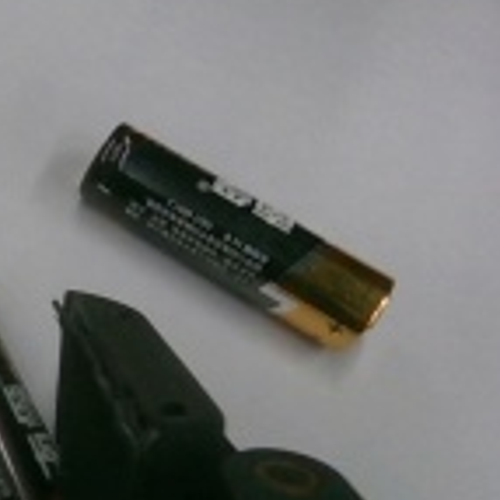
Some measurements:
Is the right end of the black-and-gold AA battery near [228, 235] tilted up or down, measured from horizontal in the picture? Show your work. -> Ends: right [373, 324]; left [98, 155]
Result: down
